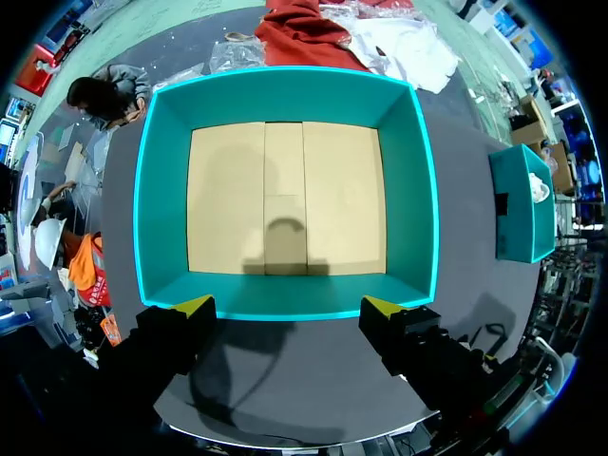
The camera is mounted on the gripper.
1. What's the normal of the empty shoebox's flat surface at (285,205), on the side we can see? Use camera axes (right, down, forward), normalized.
(0.07, 0.01, -1.00)
